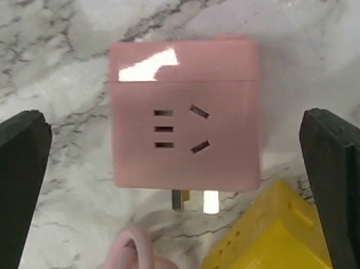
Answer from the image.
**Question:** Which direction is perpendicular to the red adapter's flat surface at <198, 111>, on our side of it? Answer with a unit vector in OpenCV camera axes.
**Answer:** [-0.21, 0.20, -0.96]

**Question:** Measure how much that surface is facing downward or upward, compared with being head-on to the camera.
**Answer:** 9° downward

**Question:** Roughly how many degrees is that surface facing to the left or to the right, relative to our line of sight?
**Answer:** 10° to the left

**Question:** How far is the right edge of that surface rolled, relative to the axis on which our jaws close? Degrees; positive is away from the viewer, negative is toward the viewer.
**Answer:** -11

